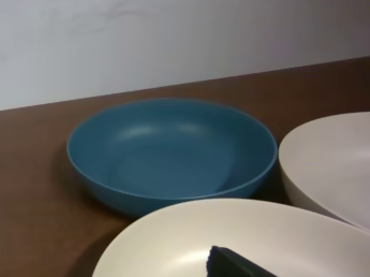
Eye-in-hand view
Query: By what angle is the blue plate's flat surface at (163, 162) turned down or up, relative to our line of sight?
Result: Up by 55°.
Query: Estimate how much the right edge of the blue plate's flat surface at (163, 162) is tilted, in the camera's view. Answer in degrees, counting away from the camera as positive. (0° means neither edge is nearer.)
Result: 3
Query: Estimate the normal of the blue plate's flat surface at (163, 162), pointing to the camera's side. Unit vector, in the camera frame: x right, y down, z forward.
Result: x=0.05, y=-0.86, z=-0.51
